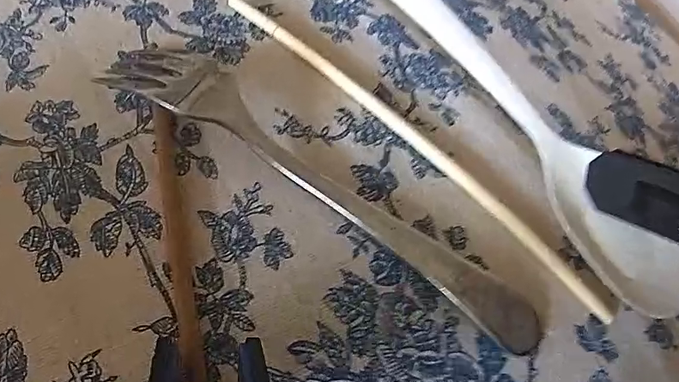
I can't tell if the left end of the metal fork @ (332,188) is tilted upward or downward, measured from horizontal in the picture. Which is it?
up
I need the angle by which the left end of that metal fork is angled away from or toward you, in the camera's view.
away by 9°
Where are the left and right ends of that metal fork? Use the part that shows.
(117,43) and (536,345)
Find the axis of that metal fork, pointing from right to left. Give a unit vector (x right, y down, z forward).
x=-0.81, y=-0.58, z=0.11
